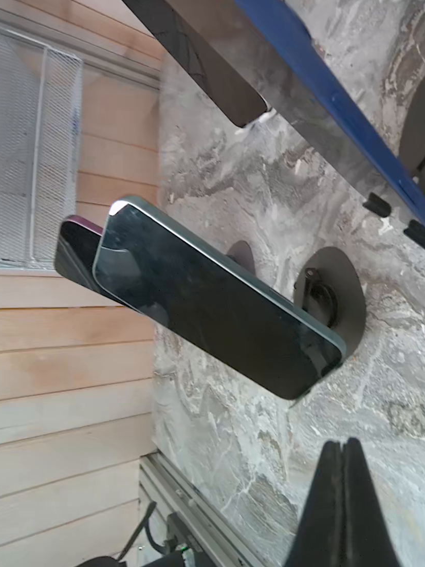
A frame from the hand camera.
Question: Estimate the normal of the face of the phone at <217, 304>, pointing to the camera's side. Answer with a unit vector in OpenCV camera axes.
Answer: [-0.45, 0.58, -0.68]

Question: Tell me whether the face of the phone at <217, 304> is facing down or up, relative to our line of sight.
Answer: down

